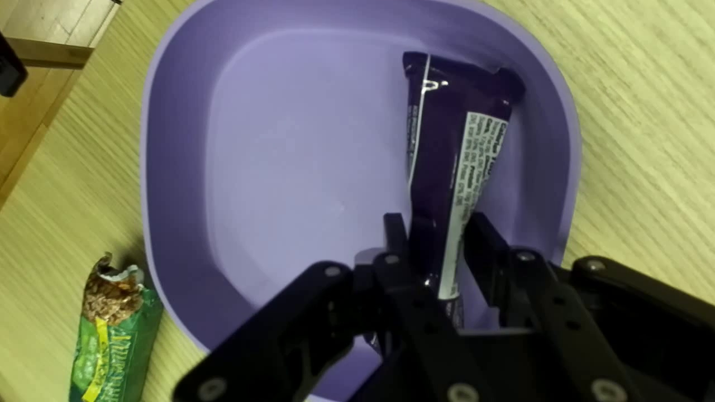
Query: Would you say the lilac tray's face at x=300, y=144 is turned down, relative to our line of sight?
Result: yes
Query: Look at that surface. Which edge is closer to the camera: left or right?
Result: the right edge
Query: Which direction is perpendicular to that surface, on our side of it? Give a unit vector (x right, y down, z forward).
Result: x=-0.29, y=0.26, z=-0.92
